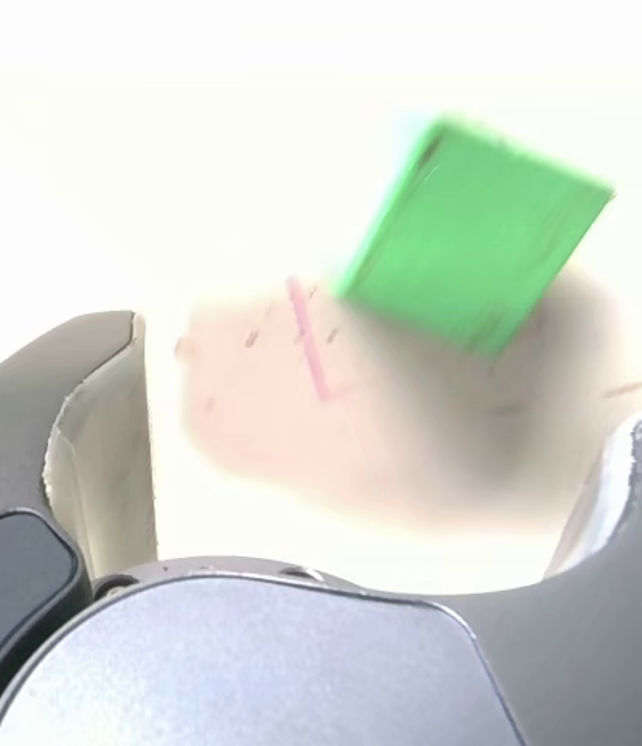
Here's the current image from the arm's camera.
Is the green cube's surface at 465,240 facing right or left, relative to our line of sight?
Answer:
right
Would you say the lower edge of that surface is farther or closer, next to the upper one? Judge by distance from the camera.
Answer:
farther
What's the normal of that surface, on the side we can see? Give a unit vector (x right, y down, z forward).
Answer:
(0.07, 0.43, -0.90)
